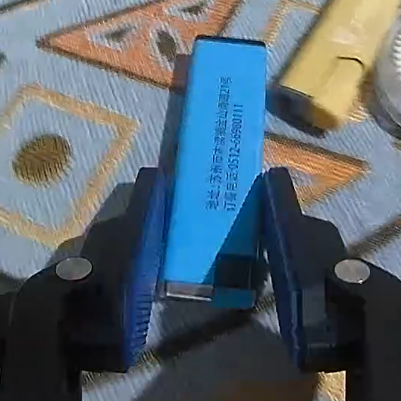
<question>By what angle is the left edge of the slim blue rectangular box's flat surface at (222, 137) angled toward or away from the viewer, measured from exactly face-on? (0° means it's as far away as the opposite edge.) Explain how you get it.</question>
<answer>Normal (right, down, forward): x=0.05, y=-0.33, z=-0.94
Result: 6 degrees toward</answer>
